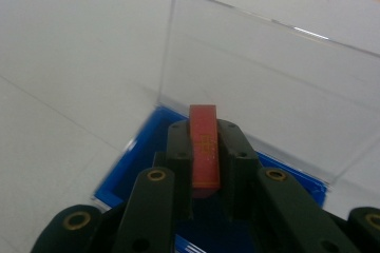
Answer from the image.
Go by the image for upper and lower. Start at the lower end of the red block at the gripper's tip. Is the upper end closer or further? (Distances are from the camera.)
Further.
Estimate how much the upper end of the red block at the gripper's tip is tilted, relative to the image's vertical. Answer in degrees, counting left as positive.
5
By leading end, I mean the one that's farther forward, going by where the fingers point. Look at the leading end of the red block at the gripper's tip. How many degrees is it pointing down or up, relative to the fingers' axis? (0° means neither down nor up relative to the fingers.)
Up by 44°.
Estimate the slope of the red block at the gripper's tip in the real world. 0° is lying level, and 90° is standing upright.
0°.
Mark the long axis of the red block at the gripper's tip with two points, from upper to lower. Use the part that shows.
(201, 105) and (209, 197)
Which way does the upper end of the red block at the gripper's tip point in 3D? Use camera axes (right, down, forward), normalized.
[-0.05, -0.88, 0.47]
